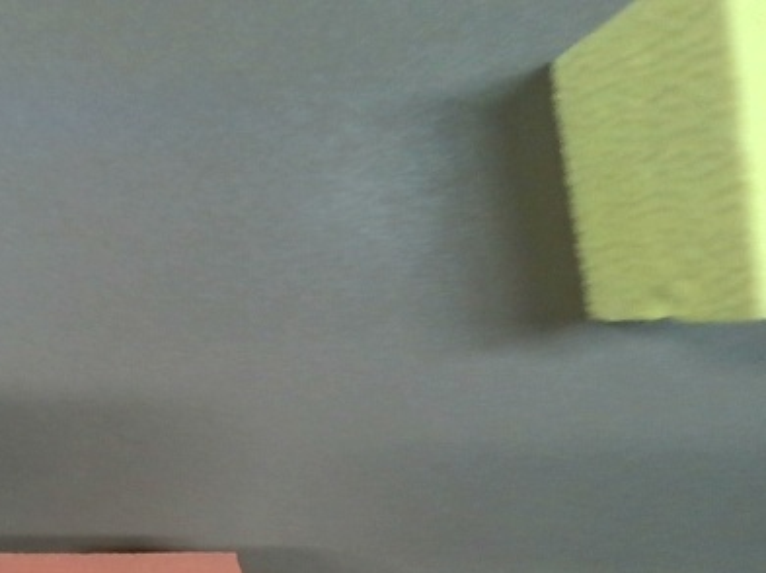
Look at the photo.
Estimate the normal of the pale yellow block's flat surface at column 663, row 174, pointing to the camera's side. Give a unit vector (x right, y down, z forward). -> (-0.95, 0.24, -0.19)
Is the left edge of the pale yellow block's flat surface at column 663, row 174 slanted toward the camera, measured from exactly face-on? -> No
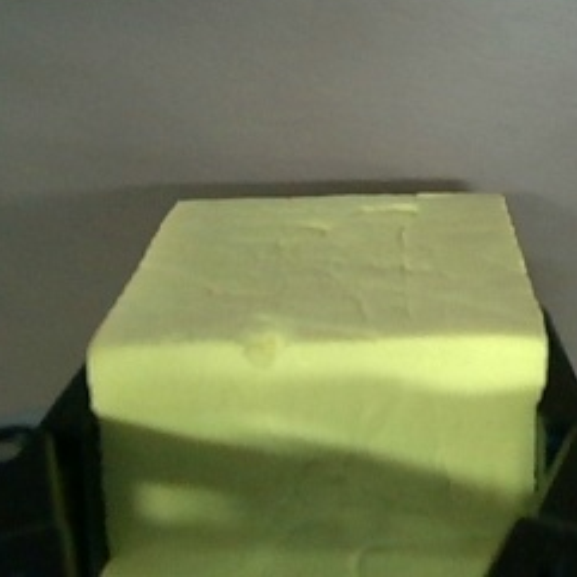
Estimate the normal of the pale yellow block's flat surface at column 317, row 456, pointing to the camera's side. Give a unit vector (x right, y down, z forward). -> (-0.09, 0.42, -0.90)
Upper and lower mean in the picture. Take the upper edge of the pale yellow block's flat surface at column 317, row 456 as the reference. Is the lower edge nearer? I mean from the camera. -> No
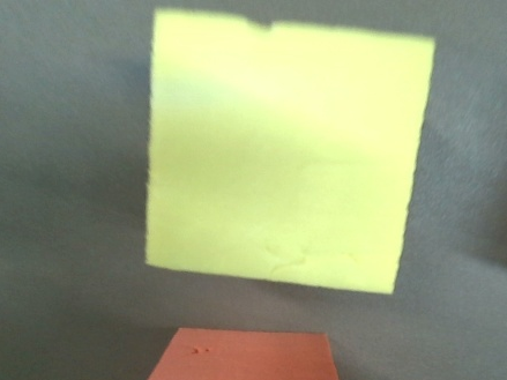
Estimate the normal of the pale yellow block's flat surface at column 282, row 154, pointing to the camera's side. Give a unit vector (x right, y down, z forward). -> (-0.08, 0.05, -1.00)
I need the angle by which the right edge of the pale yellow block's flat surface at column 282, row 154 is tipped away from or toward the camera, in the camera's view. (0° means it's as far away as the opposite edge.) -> Toward by 1°
